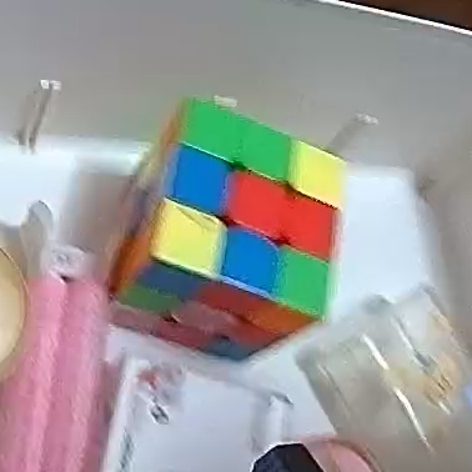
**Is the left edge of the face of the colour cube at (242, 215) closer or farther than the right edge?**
closer

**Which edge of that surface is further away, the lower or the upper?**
the upper edge

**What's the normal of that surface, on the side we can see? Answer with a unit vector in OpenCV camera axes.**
(0.42, -0.35, -0.83)

